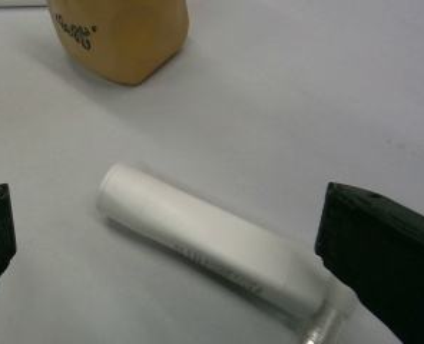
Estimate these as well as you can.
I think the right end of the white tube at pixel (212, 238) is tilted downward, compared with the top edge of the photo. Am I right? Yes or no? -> yes
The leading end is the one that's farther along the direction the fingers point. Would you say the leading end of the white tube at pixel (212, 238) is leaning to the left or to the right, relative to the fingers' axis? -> to the left
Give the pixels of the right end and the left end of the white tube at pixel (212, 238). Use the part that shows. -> (353, 309) and (102, 182)
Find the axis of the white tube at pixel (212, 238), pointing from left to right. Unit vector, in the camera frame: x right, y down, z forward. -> x=0.91, y=0.41, z=-0.13
